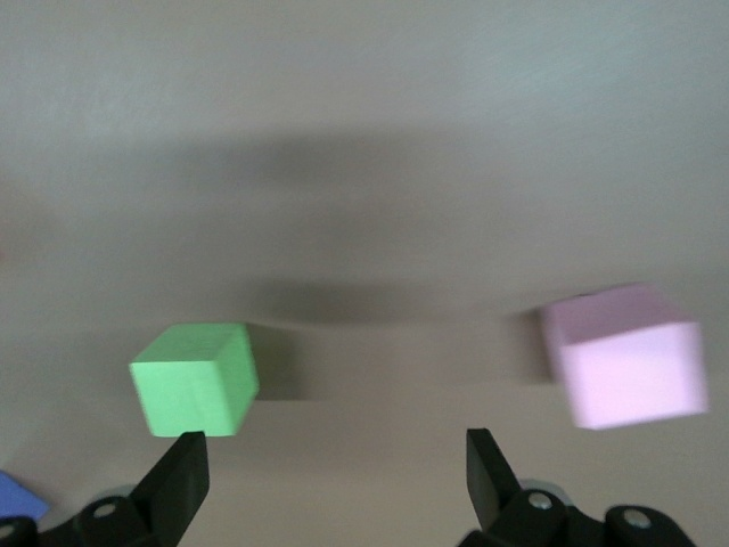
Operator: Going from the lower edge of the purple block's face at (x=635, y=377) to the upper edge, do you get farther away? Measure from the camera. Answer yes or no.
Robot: no
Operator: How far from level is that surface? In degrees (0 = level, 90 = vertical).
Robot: 3 deg
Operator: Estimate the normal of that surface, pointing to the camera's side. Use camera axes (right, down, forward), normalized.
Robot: [-0.17, 0.32, -0.93]
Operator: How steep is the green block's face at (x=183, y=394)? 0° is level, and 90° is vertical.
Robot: 4 deg
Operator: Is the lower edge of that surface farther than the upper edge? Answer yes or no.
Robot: yes
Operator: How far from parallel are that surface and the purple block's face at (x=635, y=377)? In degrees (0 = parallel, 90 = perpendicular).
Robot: 4 deg
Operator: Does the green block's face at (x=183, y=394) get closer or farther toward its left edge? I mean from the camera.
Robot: farther
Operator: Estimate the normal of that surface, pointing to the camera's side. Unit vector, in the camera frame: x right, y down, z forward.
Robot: [-0.12, 0.28, -0.95]
